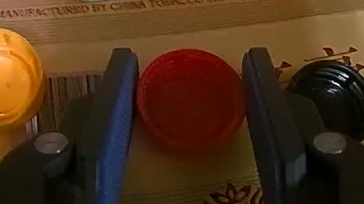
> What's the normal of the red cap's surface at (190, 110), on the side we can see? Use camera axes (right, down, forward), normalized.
x=0.04, y=-0.13, z=-0.99
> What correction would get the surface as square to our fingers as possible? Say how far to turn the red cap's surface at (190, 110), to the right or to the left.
turn it 4 deg to the left
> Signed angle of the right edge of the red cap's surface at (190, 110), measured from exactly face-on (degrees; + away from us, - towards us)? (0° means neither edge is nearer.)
4
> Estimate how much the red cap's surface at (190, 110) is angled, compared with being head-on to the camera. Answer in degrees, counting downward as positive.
-6
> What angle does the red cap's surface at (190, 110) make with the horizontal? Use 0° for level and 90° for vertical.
15 deg
